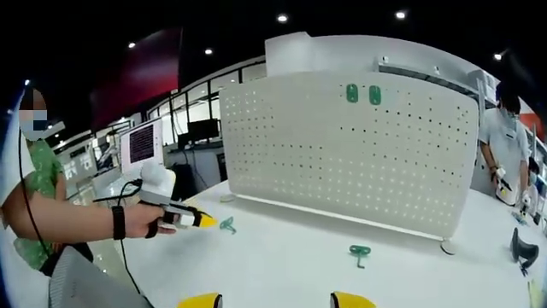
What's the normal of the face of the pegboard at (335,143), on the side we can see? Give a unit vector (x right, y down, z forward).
(-0.51, 0.19, -0.84)
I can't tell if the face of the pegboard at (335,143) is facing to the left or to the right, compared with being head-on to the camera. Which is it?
Left.
